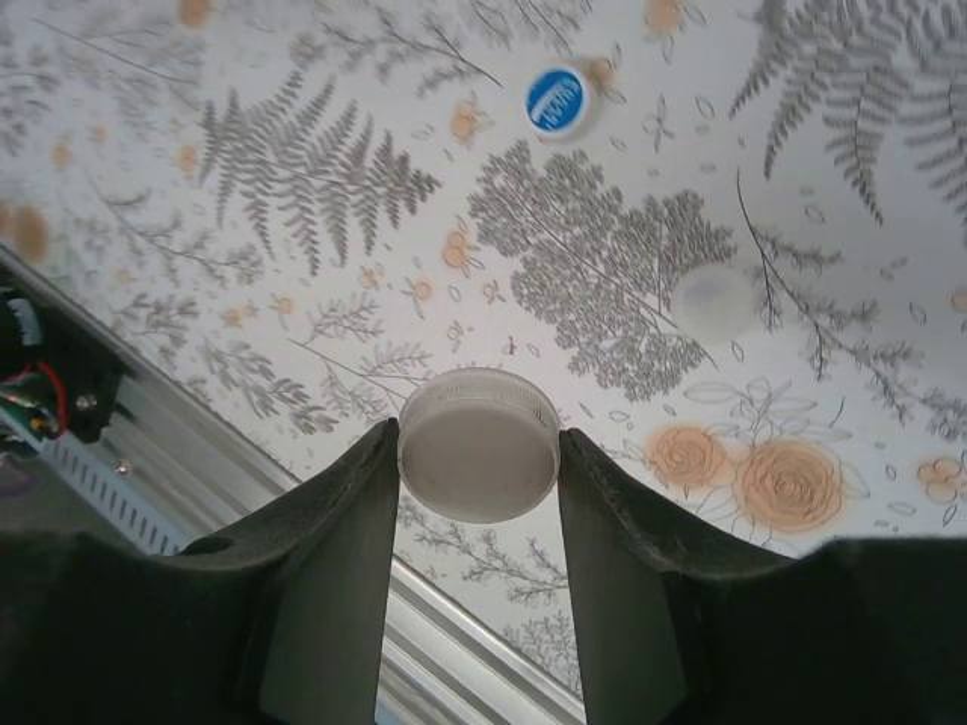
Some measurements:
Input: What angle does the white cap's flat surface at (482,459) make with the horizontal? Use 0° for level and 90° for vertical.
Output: 31°.
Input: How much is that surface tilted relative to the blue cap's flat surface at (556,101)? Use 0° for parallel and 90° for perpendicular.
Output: 32°.
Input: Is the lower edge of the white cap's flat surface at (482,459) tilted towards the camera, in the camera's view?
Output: No.
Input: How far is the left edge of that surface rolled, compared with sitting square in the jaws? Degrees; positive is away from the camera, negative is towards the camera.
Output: 0
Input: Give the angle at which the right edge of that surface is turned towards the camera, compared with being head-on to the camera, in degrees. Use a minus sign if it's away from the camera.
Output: 1
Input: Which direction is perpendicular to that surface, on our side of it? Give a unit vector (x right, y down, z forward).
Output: (-0.01, 0.51, -0.86)
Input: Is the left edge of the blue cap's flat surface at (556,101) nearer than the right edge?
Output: No.
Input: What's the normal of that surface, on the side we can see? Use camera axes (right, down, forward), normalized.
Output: (-0.40, 0.13, -0.91)
